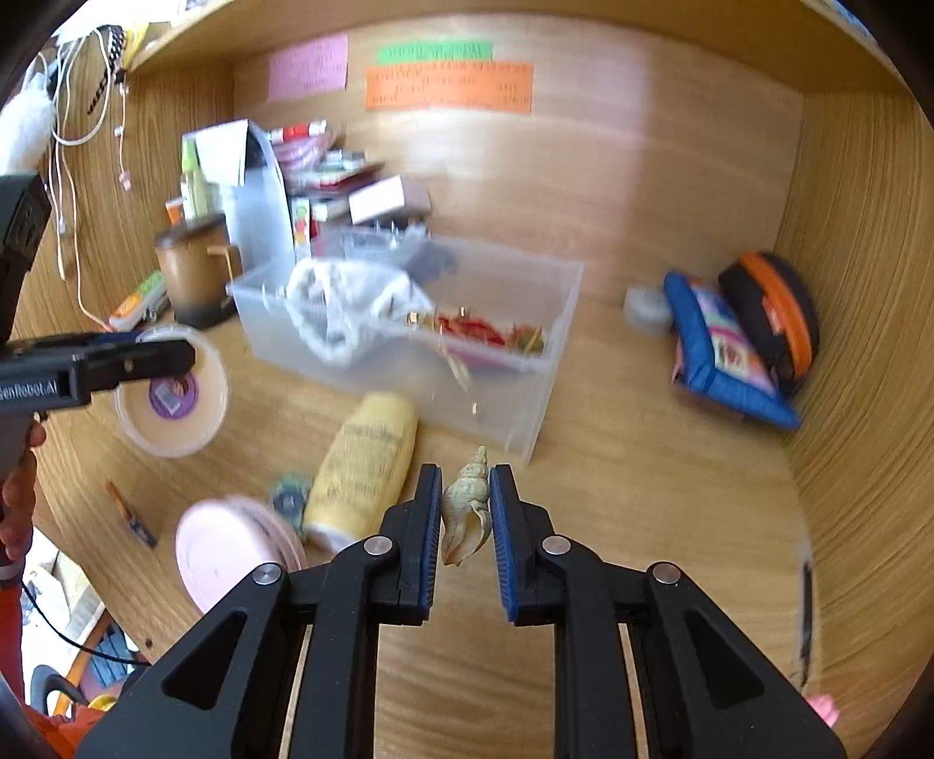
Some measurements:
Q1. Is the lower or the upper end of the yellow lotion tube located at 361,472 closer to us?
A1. lower

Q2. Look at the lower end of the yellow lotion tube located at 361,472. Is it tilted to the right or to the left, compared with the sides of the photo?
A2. left

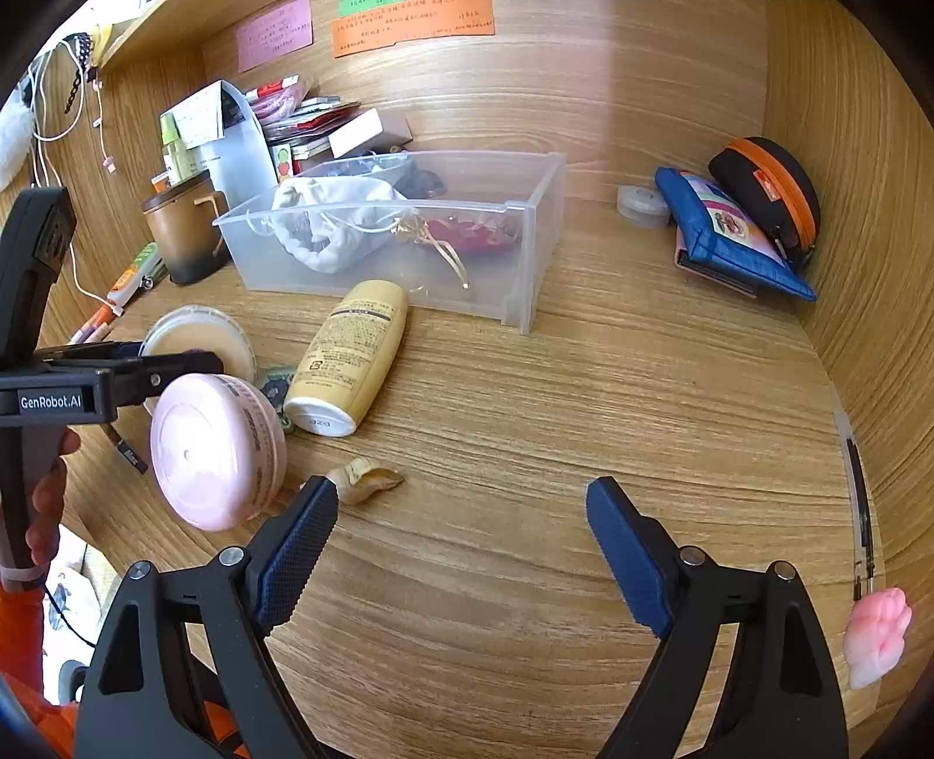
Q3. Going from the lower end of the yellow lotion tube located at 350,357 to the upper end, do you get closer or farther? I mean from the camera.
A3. farther

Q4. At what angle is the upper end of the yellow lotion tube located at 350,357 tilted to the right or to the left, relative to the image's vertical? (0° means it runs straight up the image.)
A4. right by 26 degrees

